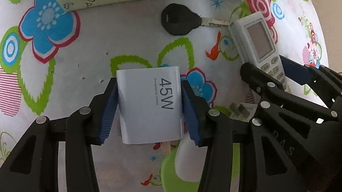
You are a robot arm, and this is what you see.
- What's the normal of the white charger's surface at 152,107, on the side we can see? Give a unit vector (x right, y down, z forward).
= x=0.14, y=0.17, z=-0.98
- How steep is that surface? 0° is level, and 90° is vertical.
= 5°
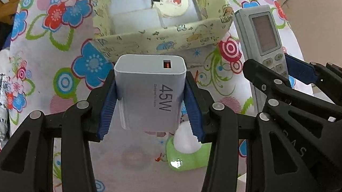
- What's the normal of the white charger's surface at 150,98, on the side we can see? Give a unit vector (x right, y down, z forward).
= x=0.03, y=0.60, z=-0.80
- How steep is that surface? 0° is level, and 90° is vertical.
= 41°
